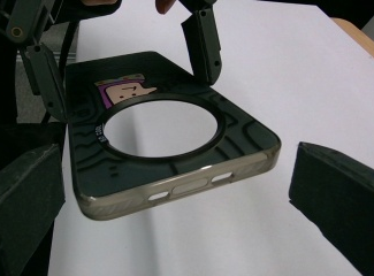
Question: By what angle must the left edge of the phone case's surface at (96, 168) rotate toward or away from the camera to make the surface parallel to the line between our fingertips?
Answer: turn it toward the camera by 5°

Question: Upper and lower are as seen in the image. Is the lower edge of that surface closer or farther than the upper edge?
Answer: closer

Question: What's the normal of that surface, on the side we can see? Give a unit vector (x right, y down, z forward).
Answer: [0.00, -0.81, -0.59]

